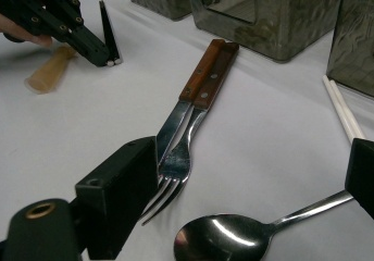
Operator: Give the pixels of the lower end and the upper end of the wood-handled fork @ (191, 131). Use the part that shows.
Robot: (150, 227) and (230, 41)
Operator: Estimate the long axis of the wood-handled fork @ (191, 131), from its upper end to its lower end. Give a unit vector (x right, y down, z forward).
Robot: (-0.35, 0.79, -0.51)
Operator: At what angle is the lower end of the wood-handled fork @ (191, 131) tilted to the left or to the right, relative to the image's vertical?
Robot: To the left by 23 degrees
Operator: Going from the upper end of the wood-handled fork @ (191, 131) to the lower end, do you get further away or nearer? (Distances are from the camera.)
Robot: Nearer
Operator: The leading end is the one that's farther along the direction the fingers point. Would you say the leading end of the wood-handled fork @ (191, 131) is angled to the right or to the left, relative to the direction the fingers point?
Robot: To the right
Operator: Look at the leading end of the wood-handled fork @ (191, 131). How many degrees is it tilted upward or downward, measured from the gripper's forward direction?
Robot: Upward by 37 degrees
